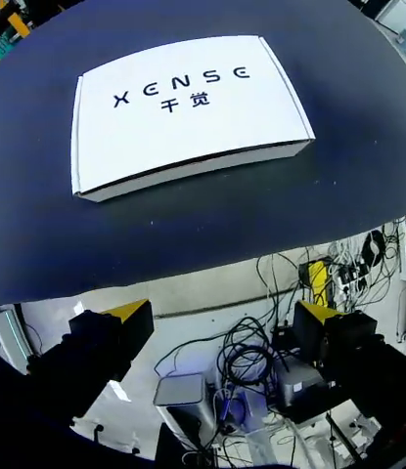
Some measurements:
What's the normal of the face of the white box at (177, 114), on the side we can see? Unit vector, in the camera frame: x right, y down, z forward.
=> x=-0.02, y=0.02, z=-1.00
